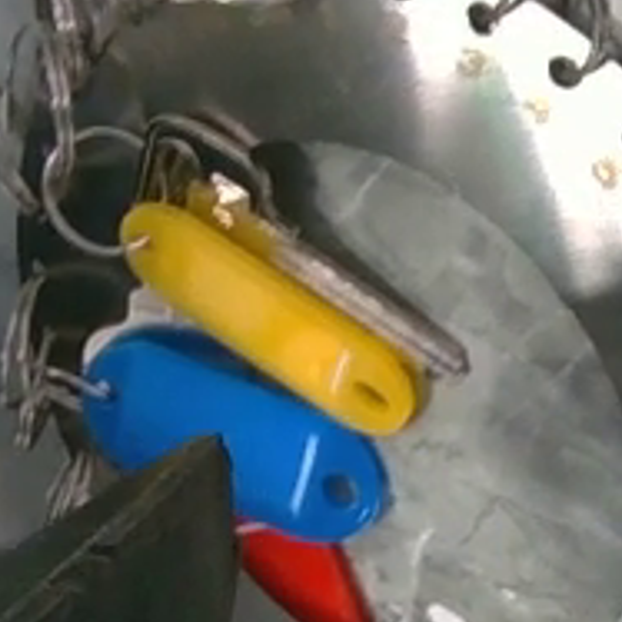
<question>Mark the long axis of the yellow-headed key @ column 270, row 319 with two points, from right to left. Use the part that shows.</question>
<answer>column 410, row 419 and column 125, row 216</answer>
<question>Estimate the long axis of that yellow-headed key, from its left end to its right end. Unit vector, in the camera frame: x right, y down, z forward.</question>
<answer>x=0.78, y=0.56, z=-0.28</answer>
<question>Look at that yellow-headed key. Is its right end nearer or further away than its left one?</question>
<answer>nearer</answer>
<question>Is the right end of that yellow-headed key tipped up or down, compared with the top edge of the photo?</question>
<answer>down</answer>
